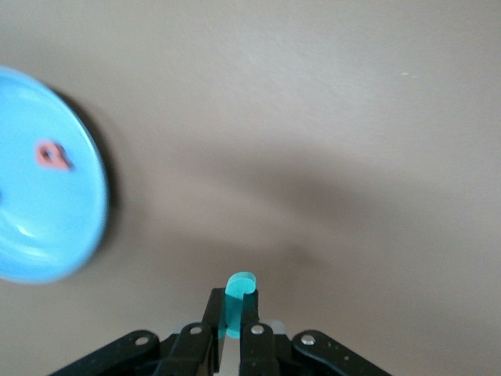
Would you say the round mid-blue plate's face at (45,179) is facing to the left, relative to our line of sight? yes
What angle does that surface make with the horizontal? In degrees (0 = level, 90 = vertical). 2 degrees
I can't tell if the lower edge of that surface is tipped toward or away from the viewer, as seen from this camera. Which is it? away from the viewer
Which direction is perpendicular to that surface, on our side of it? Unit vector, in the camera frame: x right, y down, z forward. (-0.18, 0.20, -0.96)
